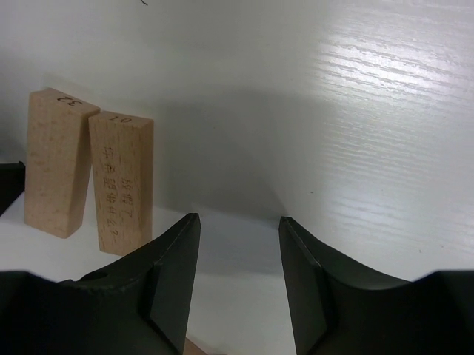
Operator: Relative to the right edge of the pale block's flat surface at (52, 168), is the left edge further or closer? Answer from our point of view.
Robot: Further.
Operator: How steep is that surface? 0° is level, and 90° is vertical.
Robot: 1 deg.
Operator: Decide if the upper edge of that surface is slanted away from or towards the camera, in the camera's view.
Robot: Towards.
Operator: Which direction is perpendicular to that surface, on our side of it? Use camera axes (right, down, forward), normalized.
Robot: (-0.15, 0.39, -0.91)
